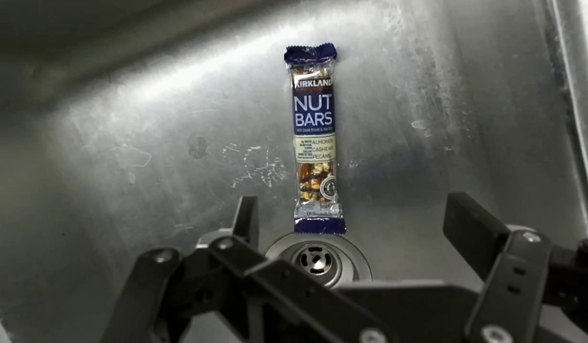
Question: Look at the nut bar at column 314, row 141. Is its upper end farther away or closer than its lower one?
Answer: closer

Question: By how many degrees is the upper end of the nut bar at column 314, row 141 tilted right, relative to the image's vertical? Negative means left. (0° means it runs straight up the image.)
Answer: -2

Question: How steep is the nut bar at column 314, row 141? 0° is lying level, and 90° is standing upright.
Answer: 0 degrees

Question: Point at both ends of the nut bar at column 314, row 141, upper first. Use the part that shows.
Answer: column 310, row 44 and column 318, row 234

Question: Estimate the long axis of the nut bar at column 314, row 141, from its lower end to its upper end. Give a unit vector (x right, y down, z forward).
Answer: x=-0.05, y=-0.97, z=-0.24

